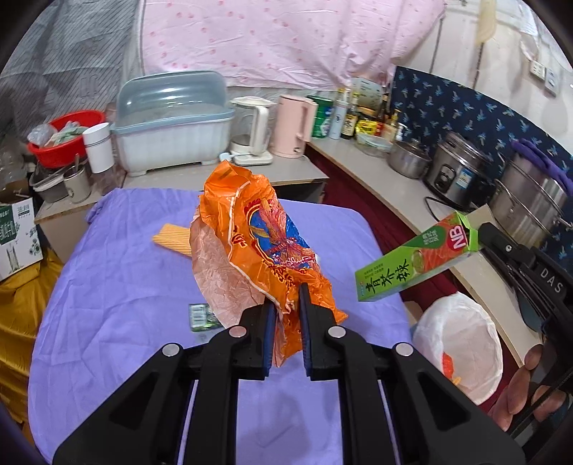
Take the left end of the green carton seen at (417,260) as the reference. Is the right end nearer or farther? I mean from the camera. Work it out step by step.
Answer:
Ends: right (475,223); left (355,292)
Axis, left to right (right, down, forward): x=0.35, y=-0.48, z=-0.81
Result: nearer
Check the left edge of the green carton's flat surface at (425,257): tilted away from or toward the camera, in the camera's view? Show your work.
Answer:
Normal (right, down, forward): x=-0.94, y=-0.14, z=-0.31
Result: away
